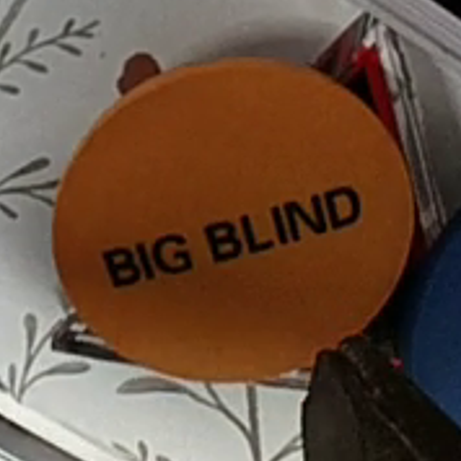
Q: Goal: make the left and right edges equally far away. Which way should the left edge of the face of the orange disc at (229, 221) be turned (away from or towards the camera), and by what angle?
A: turn it away from the camera by 4 degrees
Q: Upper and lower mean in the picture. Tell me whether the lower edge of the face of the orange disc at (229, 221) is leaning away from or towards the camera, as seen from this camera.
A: away from the camera
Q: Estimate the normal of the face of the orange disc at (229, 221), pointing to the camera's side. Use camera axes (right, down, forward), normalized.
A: x=0.06, y=0.43, z=-0.90
